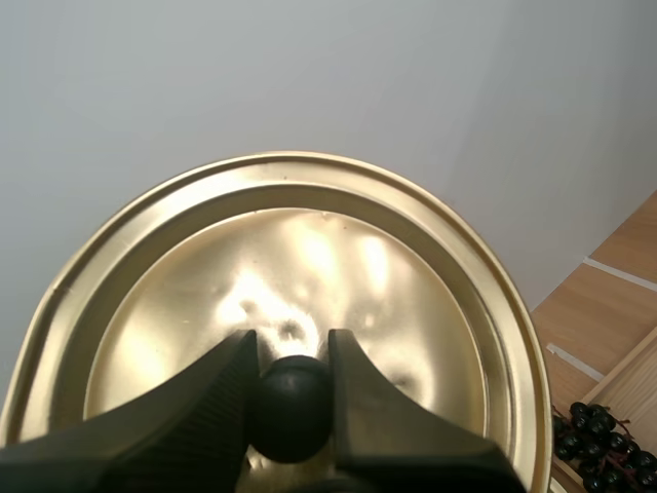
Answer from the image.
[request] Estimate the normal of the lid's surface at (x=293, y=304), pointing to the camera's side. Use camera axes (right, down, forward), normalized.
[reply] x=0.04, y=-0.19, z=-0.98
